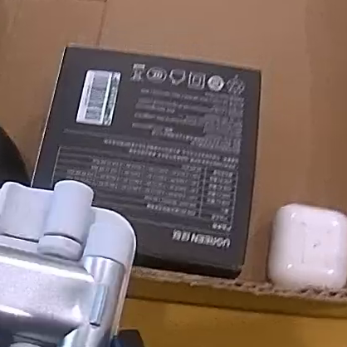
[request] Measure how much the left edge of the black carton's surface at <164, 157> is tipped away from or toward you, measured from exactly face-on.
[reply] 1° toward
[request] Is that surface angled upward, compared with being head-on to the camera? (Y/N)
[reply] Y
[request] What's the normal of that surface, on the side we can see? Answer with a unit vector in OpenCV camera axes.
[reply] (0.04, -0.34, -0.94)
